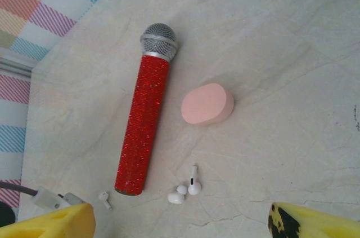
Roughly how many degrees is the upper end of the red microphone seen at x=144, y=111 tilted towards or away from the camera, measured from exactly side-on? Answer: towards by 1°
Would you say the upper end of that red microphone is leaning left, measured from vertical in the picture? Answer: no
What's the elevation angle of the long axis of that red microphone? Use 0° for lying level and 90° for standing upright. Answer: 4°
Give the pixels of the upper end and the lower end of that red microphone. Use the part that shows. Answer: x=161, y=23 and x=128, y=195
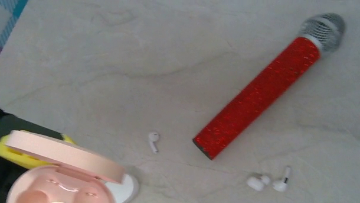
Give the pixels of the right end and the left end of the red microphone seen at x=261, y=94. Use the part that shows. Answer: x=342, y=18 and x=201, y=150
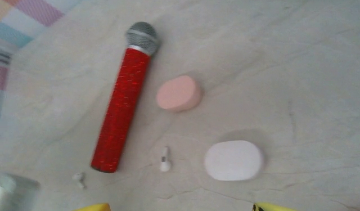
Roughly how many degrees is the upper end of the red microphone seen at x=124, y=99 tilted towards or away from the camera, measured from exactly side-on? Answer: away by 4°
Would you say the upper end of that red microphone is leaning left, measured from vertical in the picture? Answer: no
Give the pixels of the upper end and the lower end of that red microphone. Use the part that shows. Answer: x=148, y=23 and x=101, y=171
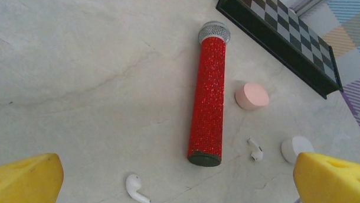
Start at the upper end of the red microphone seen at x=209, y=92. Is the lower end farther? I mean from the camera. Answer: no
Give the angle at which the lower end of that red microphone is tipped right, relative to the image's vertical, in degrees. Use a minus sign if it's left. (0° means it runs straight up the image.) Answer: -5
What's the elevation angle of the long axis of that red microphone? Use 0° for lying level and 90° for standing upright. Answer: 2°
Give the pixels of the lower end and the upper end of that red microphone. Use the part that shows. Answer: x=203, y=166 and x=215, y=20
